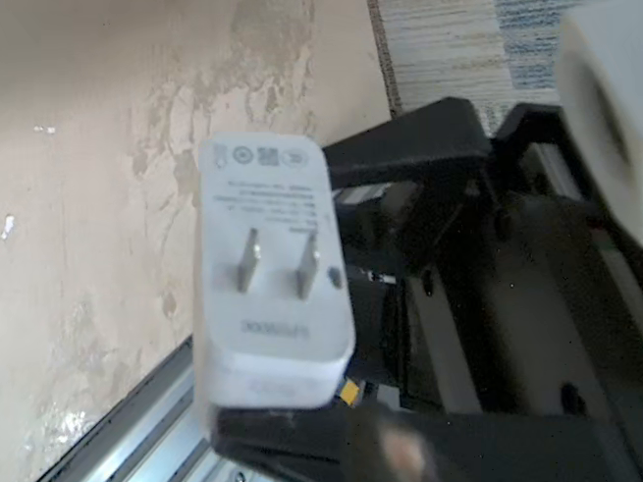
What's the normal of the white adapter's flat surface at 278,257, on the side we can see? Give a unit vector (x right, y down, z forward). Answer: (0.19, -0.49, -0.85)
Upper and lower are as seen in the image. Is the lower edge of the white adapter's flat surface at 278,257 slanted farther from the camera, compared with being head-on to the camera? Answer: no
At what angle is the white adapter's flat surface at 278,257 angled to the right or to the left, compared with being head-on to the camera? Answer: right by 10 degrees
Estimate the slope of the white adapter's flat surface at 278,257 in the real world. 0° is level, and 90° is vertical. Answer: 58 degrees
